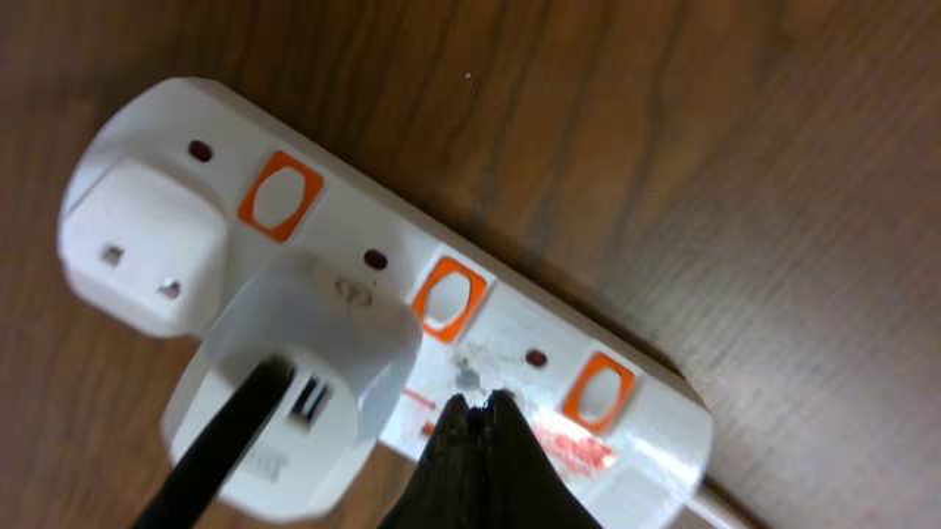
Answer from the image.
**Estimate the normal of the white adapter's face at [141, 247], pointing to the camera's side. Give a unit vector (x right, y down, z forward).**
(-0.12, 0.31, -0.94)

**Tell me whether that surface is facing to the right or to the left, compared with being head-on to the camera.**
Left.

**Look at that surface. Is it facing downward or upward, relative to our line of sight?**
Down.

